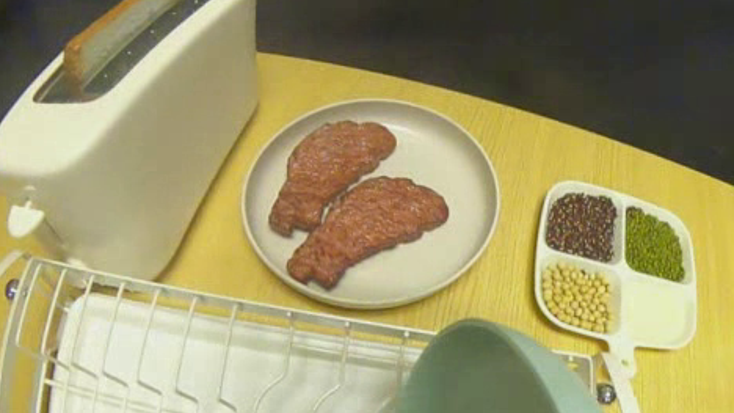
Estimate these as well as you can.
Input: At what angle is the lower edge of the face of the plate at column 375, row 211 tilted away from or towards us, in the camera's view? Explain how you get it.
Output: Normal (right, down, forward): x=0.08, y=-0.58, z=-0.81
Result: towards us by 35°
